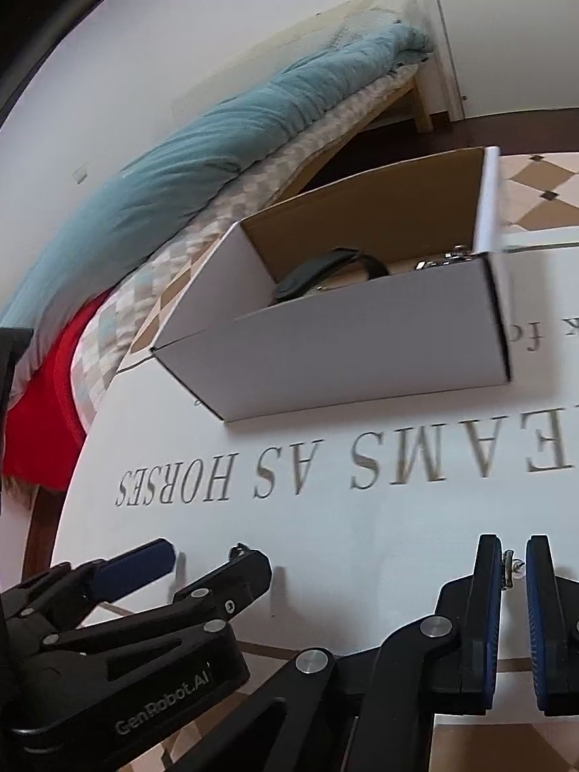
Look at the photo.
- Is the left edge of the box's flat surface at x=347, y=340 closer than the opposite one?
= No.
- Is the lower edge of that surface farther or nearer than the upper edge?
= Farther.
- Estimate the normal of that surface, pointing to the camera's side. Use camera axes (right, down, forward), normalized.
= [-0.26, 0.81, -0.53]
